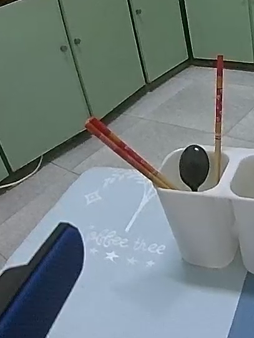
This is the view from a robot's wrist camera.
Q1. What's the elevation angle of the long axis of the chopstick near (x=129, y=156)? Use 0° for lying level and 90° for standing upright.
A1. 61 deg

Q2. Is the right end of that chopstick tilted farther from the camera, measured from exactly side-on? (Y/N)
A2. Y

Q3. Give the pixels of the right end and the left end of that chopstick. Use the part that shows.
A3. (x=173, y=191) and (x=87, y=119)

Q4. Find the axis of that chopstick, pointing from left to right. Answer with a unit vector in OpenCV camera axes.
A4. x=0.68, y=0.54, z=0.49

